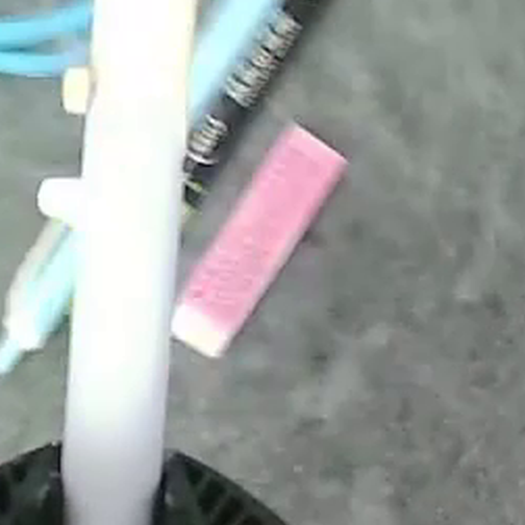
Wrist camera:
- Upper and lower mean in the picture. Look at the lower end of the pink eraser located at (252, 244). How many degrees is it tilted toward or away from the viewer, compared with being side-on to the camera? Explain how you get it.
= Ends: lower (186, 344); upper (320, 139)
Axis, upper to lower (right, down, forward): x=-0.55, y=0.84, z=-0.06
Result: Toward by 4 deg
